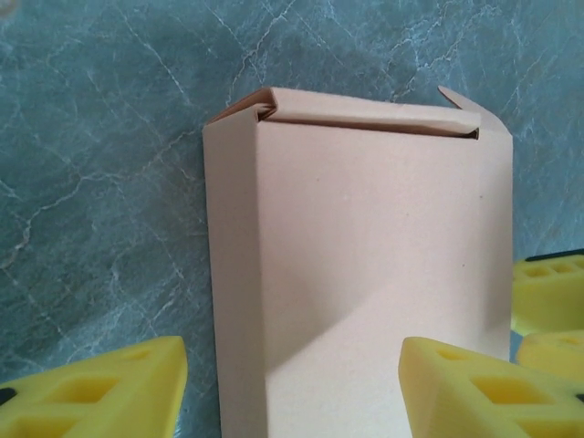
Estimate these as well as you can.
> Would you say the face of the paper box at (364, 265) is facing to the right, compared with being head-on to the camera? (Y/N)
Y
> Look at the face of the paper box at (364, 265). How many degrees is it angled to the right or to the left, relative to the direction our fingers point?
right by 35°
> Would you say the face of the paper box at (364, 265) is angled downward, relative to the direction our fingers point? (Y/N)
N
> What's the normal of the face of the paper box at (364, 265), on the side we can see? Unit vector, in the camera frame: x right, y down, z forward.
x=0.54, y=0.05, z=-0.84
